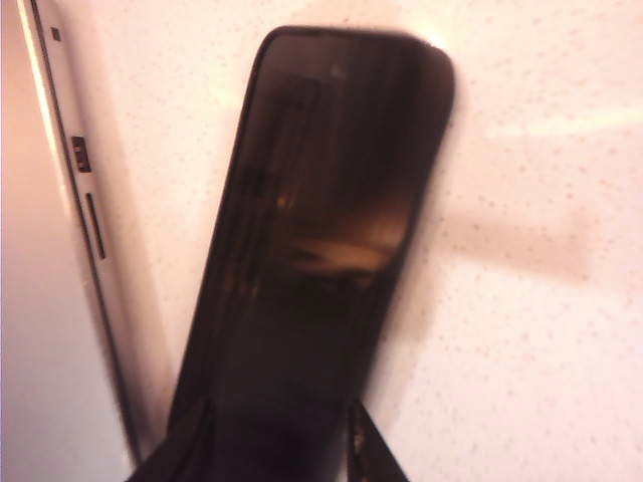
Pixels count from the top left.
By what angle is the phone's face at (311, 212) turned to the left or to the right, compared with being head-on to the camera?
Left by 24°

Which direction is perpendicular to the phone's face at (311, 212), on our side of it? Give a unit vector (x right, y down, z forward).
[-0.38, 0.12, -0.92]

